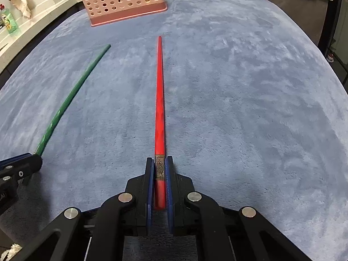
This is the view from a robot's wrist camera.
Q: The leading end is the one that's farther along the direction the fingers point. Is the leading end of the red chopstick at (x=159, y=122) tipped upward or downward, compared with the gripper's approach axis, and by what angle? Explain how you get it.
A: Ends: upper (x=159, y=36); lower (x=159, y=209)
Axis, lower to upper (right, down, forward): x=-0.05, y=-0.81, z=0.58
Fingers: x=-0.08, y=-0.31, z=0.95
Result: 36° upward.
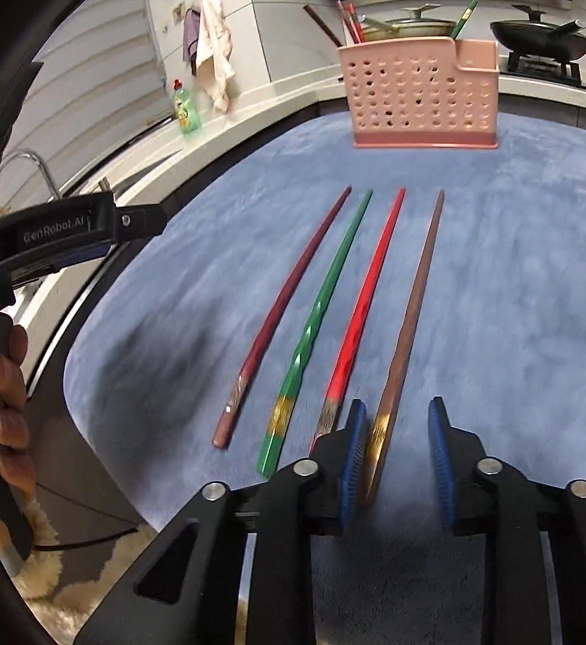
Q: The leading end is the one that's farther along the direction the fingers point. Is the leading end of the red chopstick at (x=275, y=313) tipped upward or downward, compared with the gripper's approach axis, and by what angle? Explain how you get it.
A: Ends: upper (x=350, y=186); lower (x=217, y=447)
Axis, lower to upper (right, down, forward): x=0.37, y=-0.78, z=0.50
Fingers: x=0.33, y=-0.22, z=0.92
Result: 40° upward.
